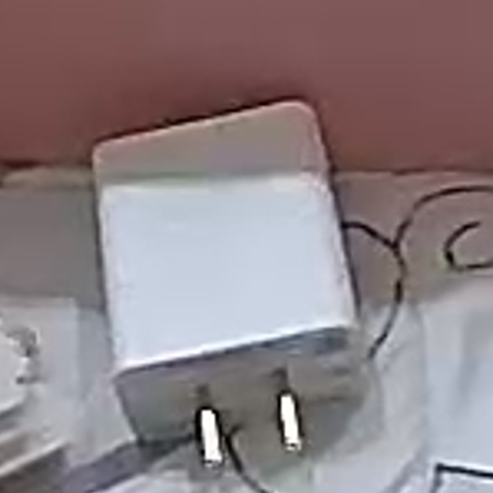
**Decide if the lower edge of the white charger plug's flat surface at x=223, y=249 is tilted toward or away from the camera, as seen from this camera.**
Toward

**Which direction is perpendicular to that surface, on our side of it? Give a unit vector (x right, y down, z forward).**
x=-0.11, y=-0.61, z=-0.78

